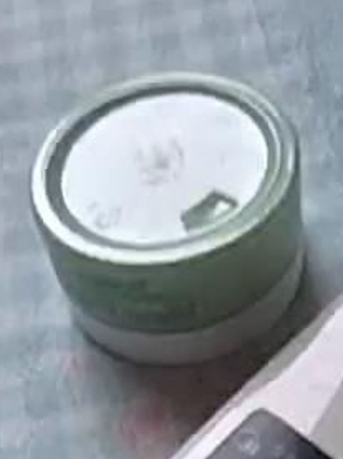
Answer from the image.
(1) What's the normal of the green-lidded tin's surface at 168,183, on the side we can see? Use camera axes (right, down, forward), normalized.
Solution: [-0.15, -0.65, -0.74]
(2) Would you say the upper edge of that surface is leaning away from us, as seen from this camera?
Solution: Yes
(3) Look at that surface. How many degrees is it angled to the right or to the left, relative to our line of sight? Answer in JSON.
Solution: {"direction": "left", "degrees": 12}
